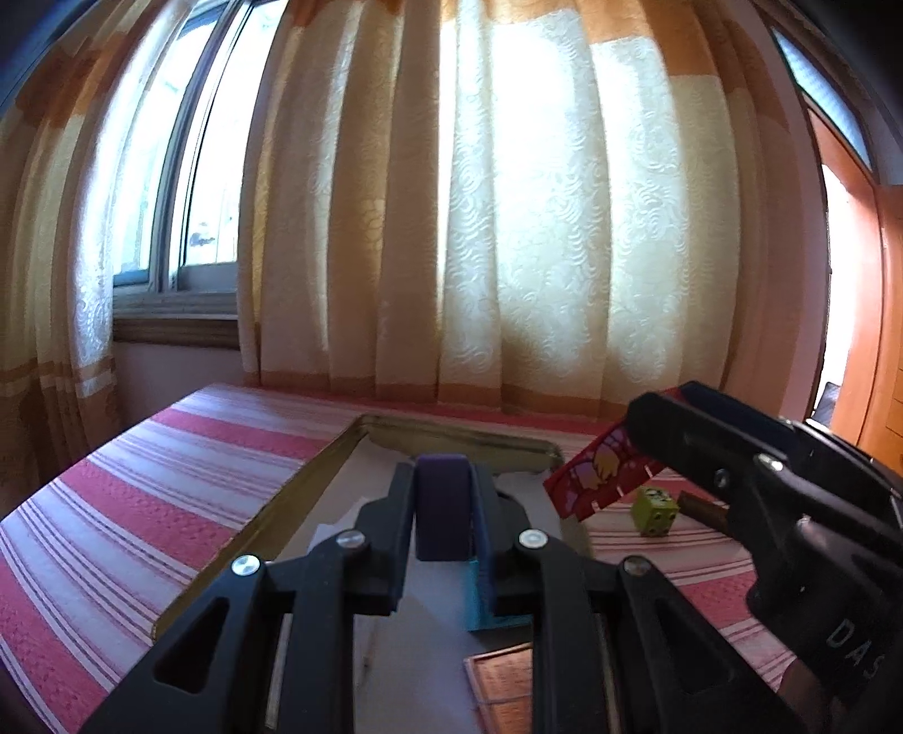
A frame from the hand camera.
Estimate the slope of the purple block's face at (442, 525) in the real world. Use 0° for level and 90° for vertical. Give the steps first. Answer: Normal (right, down, forward): [0.10, -0.11, -0.99]
Up: [0.09, -0.97, -0.24]
Result: 69 deg
